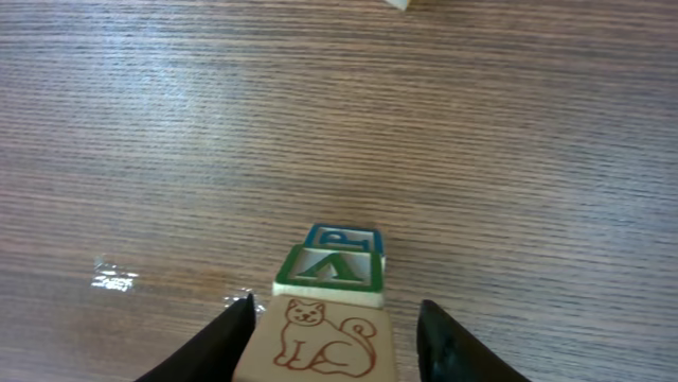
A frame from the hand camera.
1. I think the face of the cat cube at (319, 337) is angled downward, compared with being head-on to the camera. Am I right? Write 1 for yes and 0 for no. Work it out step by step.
Normal (right, down, forward): x=0.09, y=-0.95, z=-0.29
Result: 0
